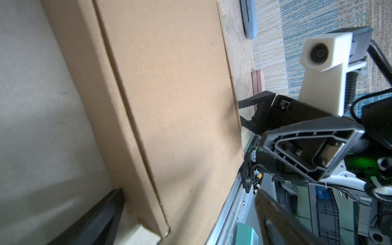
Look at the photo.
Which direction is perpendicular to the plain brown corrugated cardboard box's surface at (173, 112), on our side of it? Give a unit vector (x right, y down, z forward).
(0.81, -0.01, -0.59)
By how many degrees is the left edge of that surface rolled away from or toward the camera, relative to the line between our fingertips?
50° toward.
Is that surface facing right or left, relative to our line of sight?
Right.
